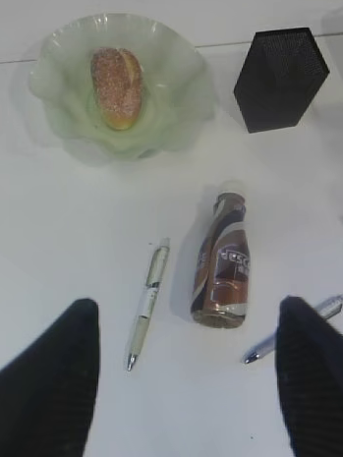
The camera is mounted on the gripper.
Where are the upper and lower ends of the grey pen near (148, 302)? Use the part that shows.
(165, 237) and (129, 371)
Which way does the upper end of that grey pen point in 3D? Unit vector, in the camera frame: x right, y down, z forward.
(0.23, -0.88, 0.41)
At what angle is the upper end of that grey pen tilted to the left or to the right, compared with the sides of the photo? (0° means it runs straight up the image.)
15 degrees to the right
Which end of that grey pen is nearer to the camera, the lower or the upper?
The lower end
